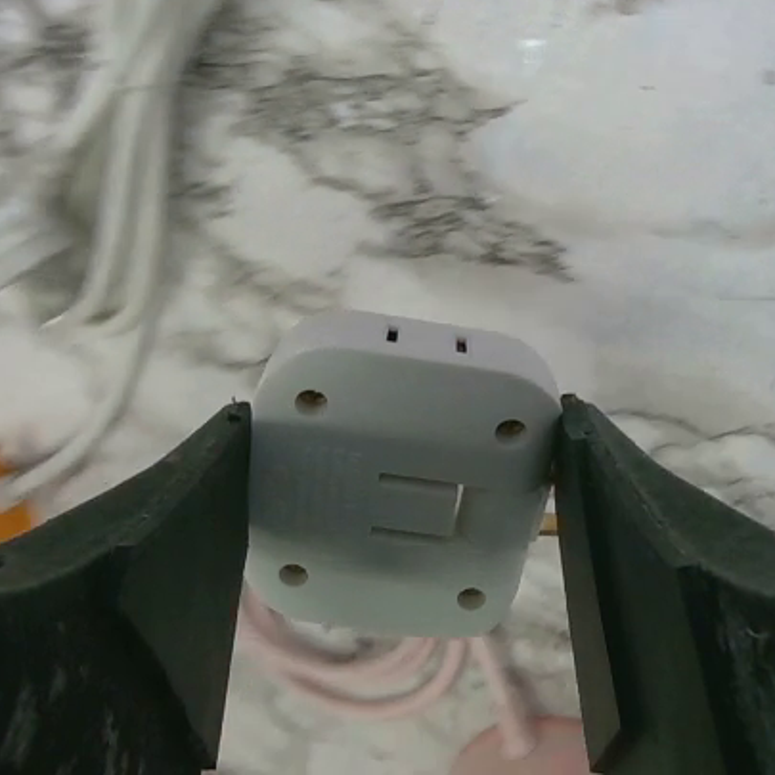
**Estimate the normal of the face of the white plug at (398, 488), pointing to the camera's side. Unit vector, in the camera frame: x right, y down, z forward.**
(-0.08, 0.47, -0.88)

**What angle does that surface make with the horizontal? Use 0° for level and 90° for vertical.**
16°.

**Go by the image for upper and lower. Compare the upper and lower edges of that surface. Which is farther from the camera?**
Lower.

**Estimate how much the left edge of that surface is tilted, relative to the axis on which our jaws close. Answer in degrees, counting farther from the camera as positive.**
0

